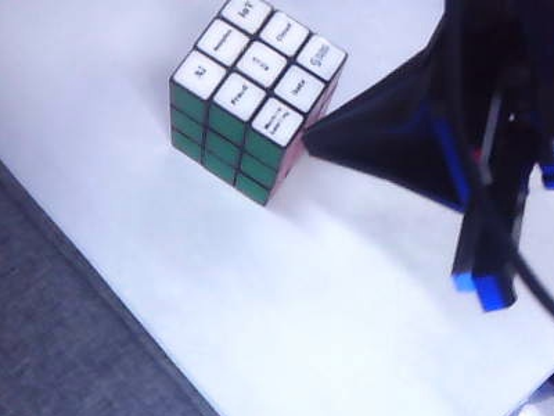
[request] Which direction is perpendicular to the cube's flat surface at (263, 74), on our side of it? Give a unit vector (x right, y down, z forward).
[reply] (0.14, -0.41, -0.90)
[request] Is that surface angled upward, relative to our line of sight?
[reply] Yes
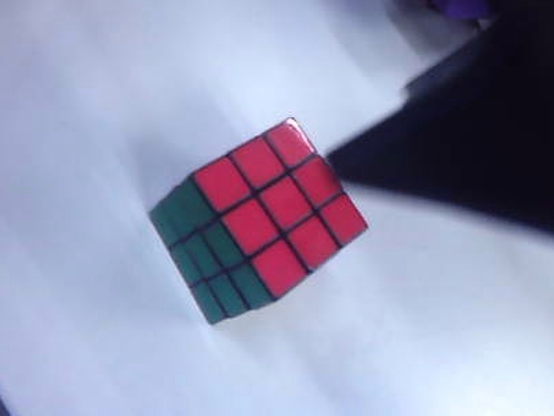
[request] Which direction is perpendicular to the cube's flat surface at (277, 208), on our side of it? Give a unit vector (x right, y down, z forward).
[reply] (0.43, -0.34, -0.84)
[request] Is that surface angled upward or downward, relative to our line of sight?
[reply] Up
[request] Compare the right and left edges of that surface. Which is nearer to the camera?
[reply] Left
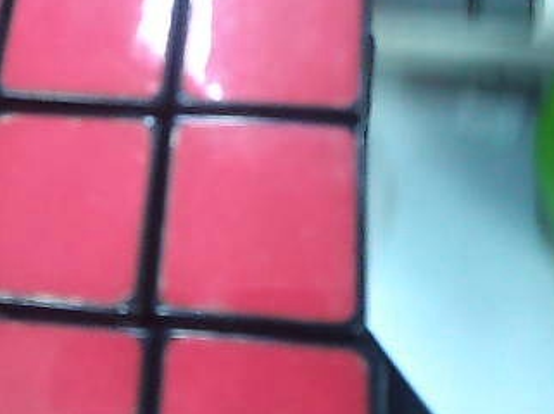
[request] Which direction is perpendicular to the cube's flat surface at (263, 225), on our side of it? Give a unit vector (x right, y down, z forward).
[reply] (-0.05, -0.25, -0.97)
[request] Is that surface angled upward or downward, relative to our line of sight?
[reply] Up
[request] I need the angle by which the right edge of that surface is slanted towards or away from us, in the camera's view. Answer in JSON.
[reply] {"direction": "towards", "degrees": 4}
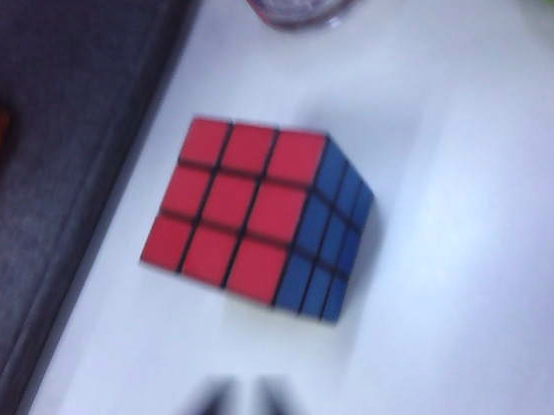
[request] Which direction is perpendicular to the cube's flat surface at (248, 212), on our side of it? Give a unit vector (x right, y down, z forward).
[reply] (-0.43, -0.30, -0.85)
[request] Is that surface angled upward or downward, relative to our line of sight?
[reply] Up
